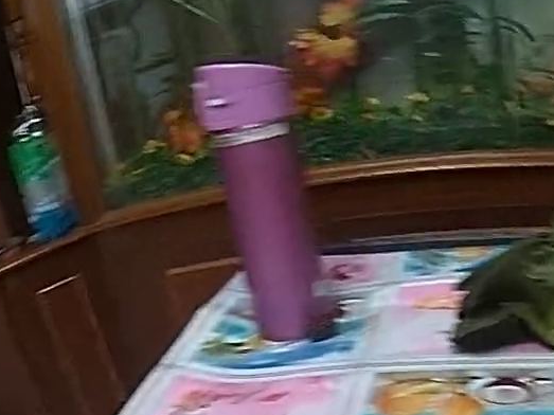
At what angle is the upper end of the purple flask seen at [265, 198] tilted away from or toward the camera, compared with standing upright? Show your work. Ends: upper [233, 58]; lower [299, 341]
Axis, lower to upper (right, down, forward): x=-0.22, y=-0.95, z=-0.21
Up: x=-0.16, y=-0.97, z=-0.20
Result: Toward the camera by 1°
